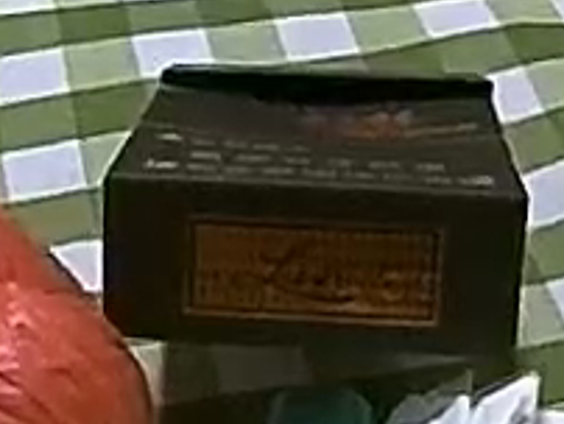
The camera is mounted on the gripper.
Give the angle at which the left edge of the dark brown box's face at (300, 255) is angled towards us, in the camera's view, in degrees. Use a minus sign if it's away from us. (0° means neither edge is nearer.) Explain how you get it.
Normal (right, down, forward): [-0.03, 0.17, -0.99]
Result: -1
